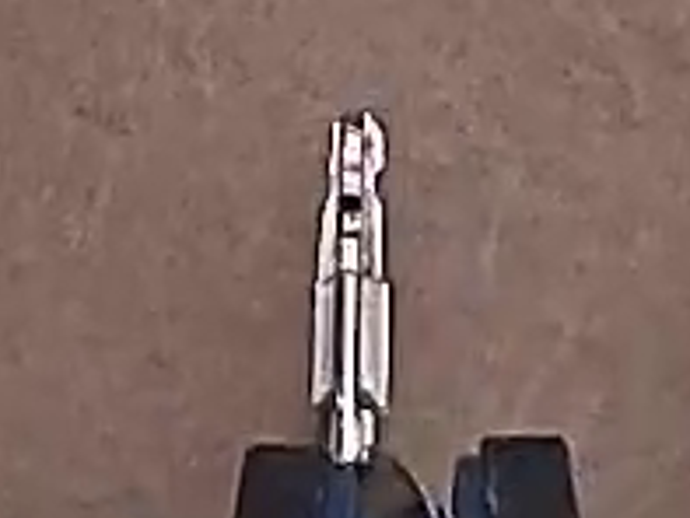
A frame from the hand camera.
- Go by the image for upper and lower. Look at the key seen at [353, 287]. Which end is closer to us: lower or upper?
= the lower end
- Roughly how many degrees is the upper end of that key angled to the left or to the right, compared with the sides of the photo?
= 1° to the right
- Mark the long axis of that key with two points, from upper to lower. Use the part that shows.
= [355, 110] and [350, 464]
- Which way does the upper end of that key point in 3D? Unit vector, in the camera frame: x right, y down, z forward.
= x=0.02, y=-0.92, z=0.39
